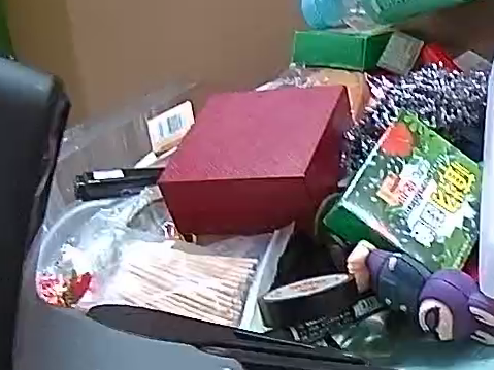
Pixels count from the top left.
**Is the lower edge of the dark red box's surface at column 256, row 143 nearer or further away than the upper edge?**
Nearer

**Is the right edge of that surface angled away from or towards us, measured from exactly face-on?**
Towards

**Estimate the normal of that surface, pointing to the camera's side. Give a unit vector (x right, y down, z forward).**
[-0.30, -0.74, -0.60]

